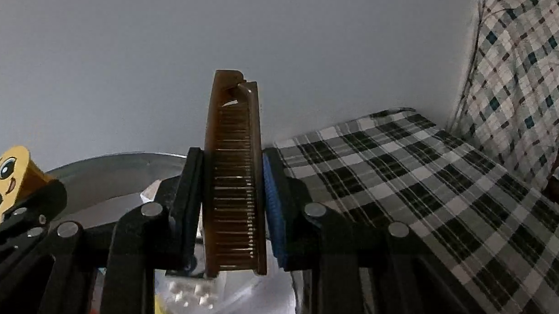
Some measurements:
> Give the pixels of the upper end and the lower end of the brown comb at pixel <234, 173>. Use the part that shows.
<232, 69> and <235, 276>
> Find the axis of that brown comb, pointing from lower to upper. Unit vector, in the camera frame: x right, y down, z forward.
x=-0.10, y=-0.92, z=0.38
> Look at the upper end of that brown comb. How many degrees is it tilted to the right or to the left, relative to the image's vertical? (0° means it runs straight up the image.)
1° left
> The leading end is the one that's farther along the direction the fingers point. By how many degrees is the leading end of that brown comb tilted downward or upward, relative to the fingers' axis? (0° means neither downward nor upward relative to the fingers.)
38° up
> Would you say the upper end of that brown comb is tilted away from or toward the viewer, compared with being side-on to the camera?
away
